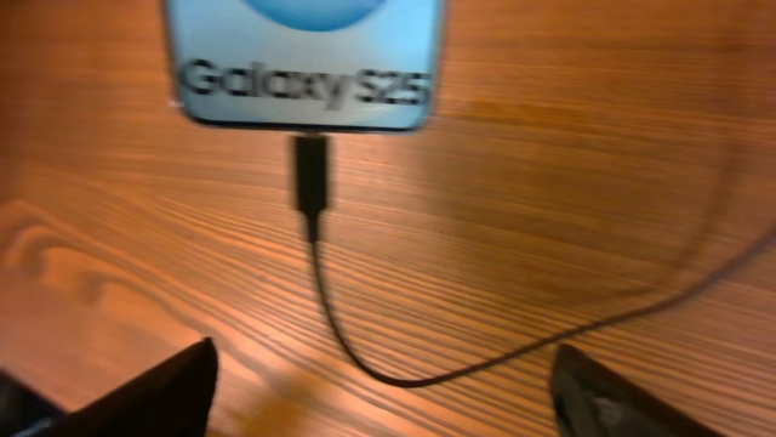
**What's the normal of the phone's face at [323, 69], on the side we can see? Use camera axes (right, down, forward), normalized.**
x=0.13, y=0.40, z=-0.91

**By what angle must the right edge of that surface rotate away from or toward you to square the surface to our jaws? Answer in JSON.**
{"turn": "toward", "degrees": 7}

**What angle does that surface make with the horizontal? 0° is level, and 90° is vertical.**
39 deg

